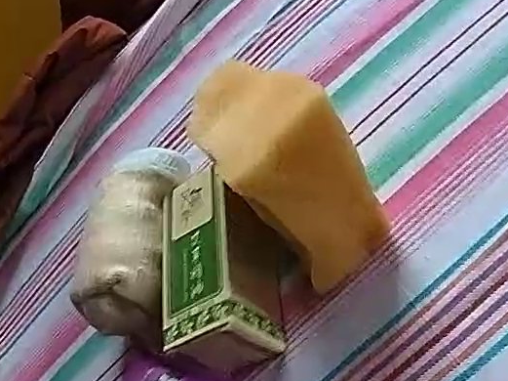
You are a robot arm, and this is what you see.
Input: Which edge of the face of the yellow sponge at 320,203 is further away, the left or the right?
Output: right
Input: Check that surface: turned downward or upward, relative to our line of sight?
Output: down
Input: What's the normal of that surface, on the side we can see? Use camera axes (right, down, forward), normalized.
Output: x=0.44, y=0.36, z=-0.82
